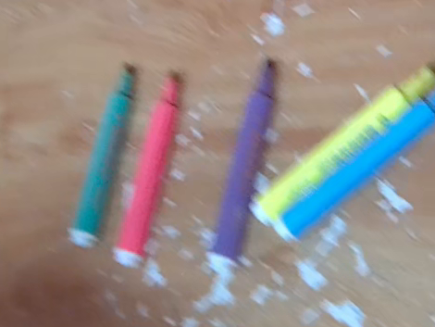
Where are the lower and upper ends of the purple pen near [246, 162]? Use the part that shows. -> [221, 266] and [270, 59]
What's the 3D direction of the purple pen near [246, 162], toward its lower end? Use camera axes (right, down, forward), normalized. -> [-0.25, 0.91, -0.32]
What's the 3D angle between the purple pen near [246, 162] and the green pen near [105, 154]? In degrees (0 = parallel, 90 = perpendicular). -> 5°
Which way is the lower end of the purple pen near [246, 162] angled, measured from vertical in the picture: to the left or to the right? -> To the left
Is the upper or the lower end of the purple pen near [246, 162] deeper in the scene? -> The upper end
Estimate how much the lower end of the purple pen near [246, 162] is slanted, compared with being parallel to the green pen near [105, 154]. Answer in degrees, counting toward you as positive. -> -2
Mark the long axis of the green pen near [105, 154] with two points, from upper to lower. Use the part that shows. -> [129, 65] and [81, 246]
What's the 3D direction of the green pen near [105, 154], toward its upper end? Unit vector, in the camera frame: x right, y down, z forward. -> [0.18, -0.92, 0.36]
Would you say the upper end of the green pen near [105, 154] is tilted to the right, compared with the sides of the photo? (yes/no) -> Yes
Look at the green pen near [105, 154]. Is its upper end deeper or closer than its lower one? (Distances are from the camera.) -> Deeper
